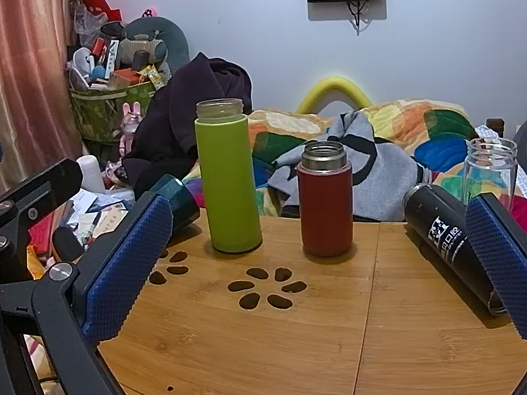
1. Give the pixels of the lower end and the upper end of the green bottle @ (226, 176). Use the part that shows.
(237, 252) and (218, 99)
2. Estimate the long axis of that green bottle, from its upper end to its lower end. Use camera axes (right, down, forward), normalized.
[0.09, 0.92, 0.39]
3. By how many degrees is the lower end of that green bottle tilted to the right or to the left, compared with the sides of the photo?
Right by 7°
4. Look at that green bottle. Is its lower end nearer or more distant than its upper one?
More distant
